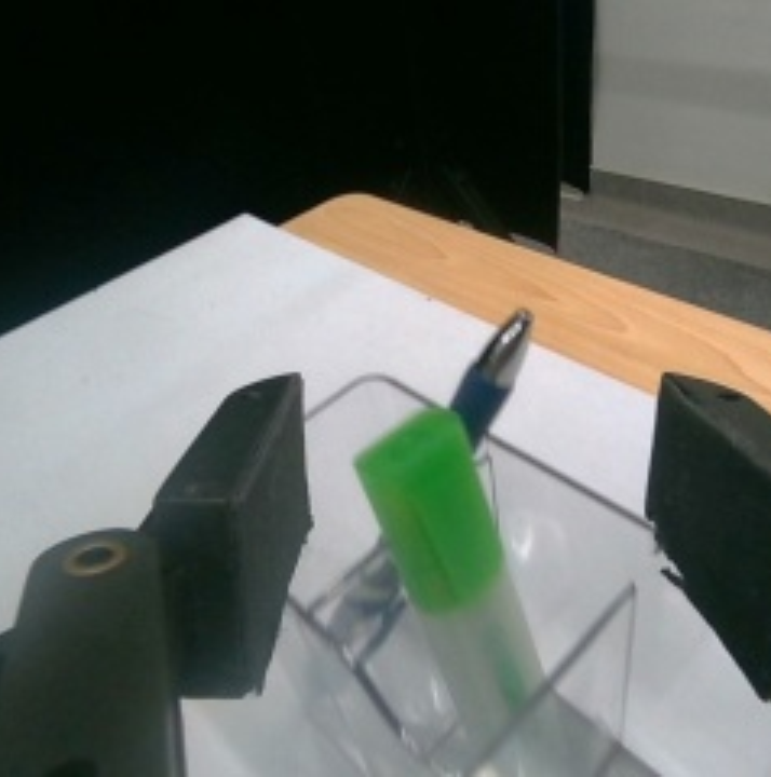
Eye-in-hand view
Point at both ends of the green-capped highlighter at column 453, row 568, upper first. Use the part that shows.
column 399, row 419 and column 513, row 733
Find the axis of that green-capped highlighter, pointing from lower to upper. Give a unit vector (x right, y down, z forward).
(-0.31, -0.87, -0.39)
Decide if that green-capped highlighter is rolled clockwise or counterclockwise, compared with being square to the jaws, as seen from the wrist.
counterclockwise
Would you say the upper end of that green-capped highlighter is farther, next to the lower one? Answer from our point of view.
nope
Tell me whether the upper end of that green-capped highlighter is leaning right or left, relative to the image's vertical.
left
